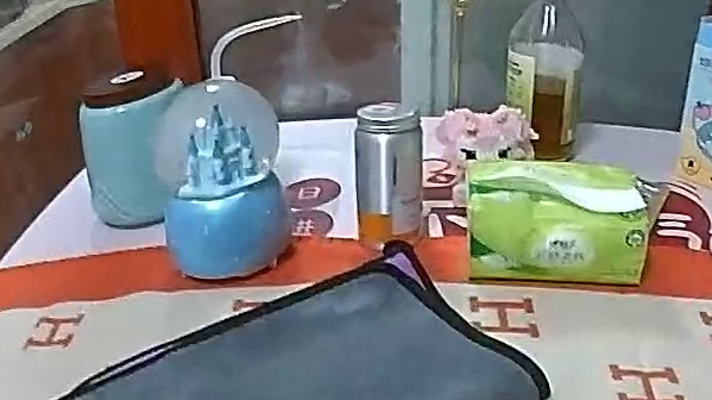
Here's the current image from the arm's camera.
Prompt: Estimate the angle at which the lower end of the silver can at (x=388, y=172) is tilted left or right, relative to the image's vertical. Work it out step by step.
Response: Ends: lower (x=393, y=242); upper (x=383, y=103)
Result: Right by 4 degrees

